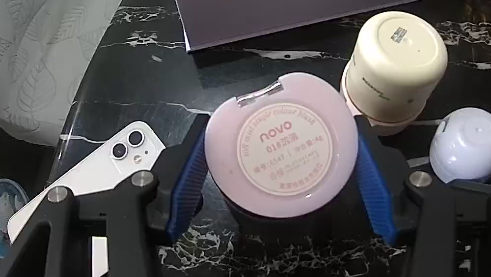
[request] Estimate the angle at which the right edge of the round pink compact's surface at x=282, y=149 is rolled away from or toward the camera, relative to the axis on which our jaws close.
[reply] away by 2 deg
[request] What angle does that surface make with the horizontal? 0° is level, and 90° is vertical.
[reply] 9 deg
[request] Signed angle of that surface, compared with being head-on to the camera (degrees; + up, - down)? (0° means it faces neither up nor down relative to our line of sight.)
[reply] 12
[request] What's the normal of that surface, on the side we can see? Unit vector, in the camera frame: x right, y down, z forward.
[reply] [-0.07, -0.24, -0.97]
